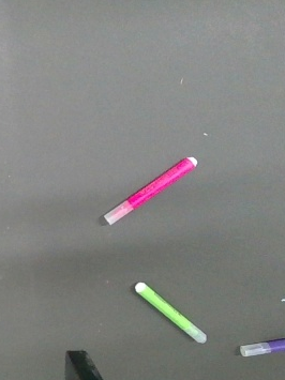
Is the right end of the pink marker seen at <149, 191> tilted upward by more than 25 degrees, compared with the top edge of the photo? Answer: Yes.
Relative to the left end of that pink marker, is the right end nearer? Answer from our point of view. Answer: No.
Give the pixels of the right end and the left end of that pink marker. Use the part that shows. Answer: <196, 159> and <107, 221>
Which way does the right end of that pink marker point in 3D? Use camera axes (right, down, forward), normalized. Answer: (0.79, -0.58, 0.21)
